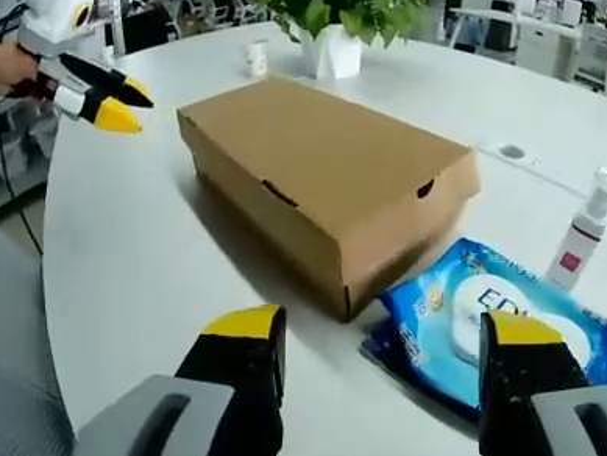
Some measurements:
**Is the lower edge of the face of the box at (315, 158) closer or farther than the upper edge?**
closer

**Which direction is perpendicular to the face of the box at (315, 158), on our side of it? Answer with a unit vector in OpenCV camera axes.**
x=-0.10, y=-0.73, z=-0.67

